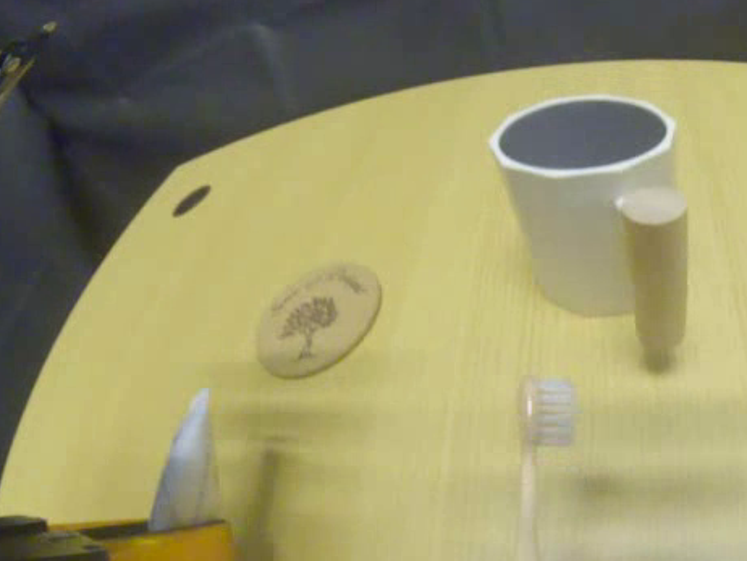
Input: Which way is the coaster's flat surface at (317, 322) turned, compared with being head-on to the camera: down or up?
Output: Up
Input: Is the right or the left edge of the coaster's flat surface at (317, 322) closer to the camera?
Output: Right
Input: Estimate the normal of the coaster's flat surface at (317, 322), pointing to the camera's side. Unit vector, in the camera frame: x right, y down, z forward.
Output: (-0.44, -0.62, -0.65)
